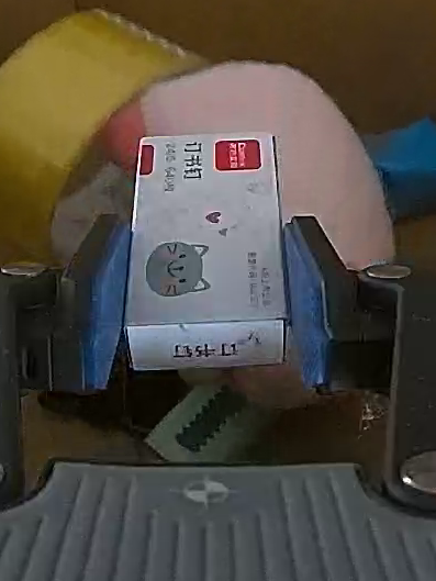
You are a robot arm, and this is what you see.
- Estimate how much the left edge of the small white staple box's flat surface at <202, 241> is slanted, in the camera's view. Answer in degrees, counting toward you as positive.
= -2
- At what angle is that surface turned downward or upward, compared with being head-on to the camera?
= 39° up
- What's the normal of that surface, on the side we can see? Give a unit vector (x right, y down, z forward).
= [-0.02, -0.59, -0.81]
